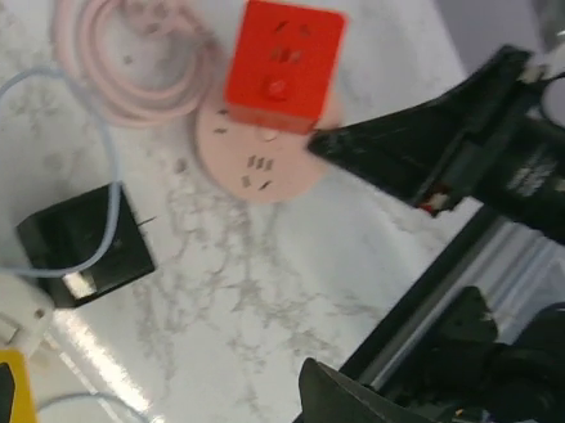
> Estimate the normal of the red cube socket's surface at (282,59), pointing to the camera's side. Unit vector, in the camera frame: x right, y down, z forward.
(0.08, 0.01, -1.00)
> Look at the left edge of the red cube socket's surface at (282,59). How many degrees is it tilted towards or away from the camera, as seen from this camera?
4° towards
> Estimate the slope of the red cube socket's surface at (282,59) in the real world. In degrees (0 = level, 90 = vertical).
36°
